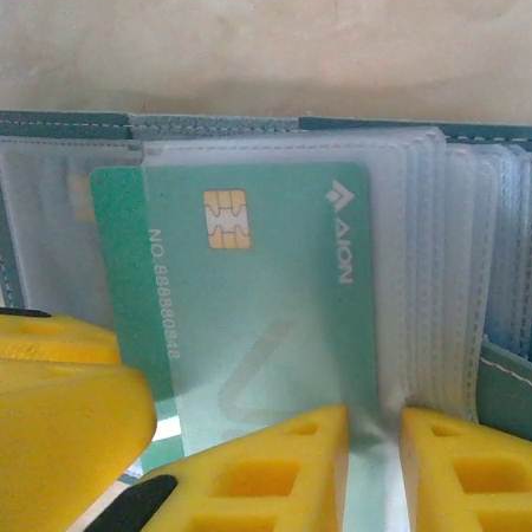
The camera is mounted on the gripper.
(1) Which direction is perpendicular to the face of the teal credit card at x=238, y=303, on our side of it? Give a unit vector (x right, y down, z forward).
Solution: (-0.45, 0.29, -0.84)
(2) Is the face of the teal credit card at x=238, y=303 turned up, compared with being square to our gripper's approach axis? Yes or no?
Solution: yes
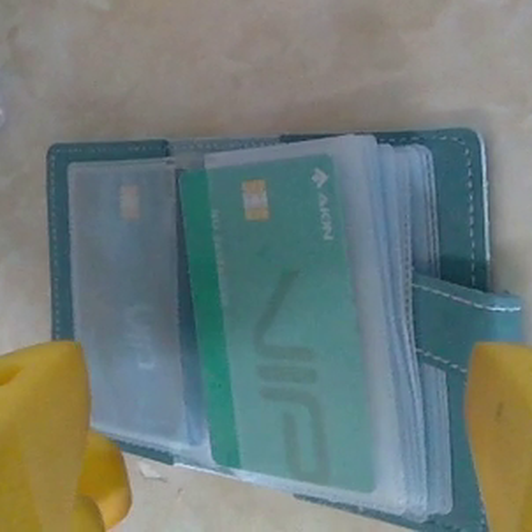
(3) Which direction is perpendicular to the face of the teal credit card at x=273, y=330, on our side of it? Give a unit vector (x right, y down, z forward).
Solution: (-0.54, 0.17, -0.82)
